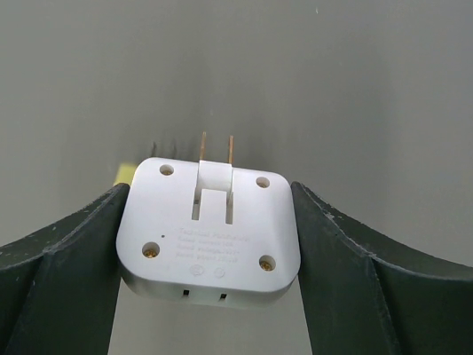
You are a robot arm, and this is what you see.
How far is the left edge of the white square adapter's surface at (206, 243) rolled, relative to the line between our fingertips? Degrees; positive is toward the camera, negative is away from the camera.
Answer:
7
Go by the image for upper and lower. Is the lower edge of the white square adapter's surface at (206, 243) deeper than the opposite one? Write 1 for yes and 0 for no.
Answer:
0
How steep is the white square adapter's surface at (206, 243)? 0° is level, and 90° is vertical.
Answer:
40 degrees
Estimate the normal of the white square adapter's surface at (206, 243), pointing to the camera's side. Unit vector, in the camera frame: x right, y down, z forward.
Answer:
(0.17, -0.67, -0.73)
